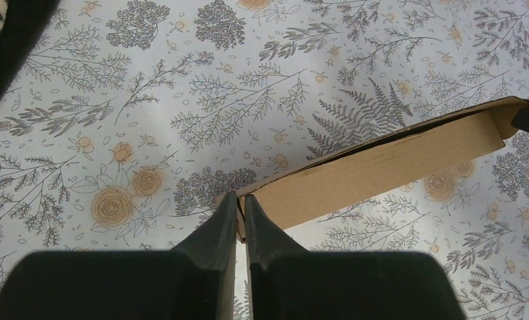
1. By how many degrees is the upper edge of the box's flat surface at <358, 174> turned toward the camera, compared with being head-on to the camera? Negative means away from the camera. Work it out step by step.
Normal (right, down, forward): (0.25, 0.05, -0.97)
Result: 7
